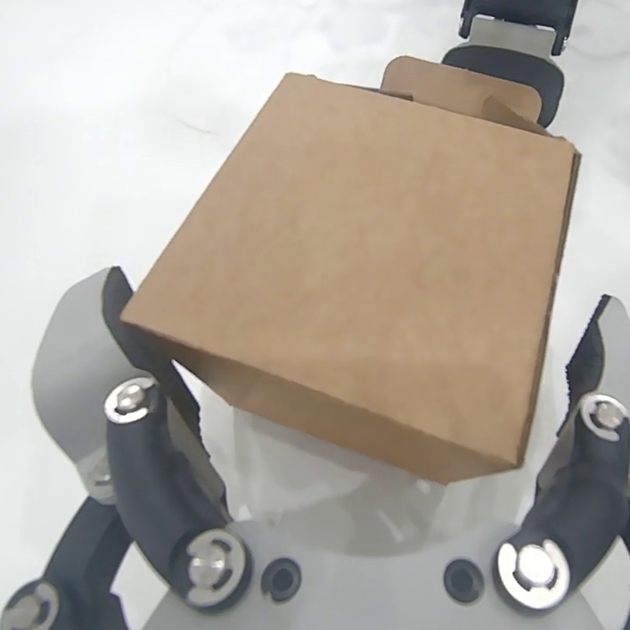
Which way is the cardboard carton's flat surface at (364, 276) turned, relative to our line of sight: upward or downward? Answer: up
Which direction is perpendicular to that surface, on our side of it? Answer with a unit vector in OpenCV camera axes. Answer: (-0.12, -0.42, -0.90)
